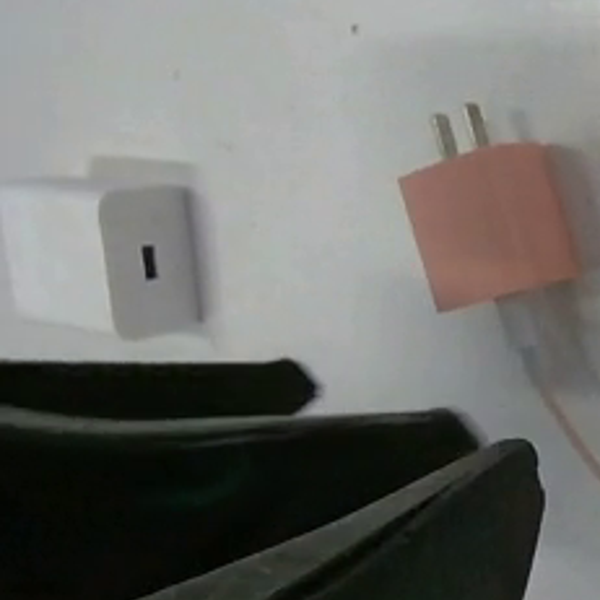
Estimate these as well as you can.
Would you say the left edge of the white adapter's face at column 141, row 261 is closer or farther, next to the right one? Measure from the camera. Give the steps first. Normal (right, down, forward): (0.58, 0.11, -0.81)
Result: Closer
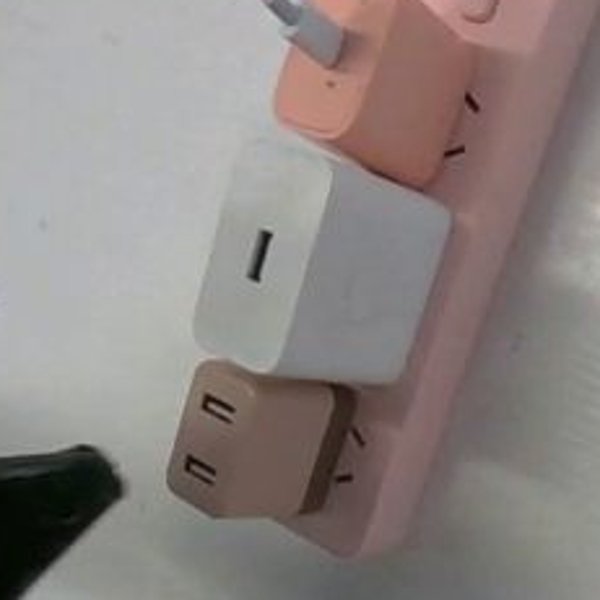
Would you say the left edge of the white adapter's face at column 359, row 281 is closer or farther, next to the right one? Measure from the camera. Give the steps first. Normal (right, down, forward): (0.72, 0.28, -0.64)
Result: Closer
